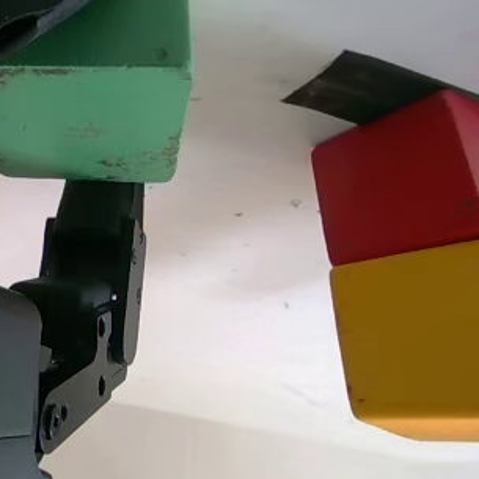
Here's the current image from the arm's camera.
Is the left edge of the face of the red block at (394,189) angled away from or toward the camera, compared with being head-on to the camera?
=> Away
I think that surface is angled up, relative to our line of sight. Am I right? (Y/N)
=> Y
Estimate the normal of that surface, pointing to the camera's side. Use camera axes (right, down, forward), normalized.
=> (-0.70, -0.24, -0.67)
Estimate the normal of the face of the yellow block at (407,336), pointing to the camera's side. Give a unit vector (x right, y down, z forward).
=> (-0.63, -0.27, -0.73)
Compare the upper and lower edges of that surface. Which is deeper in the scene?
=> Upper
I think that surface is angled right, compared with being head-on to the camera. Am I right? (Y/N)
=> N
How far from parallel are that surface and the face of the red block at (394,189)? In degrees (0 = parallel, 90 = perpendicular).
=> 6°
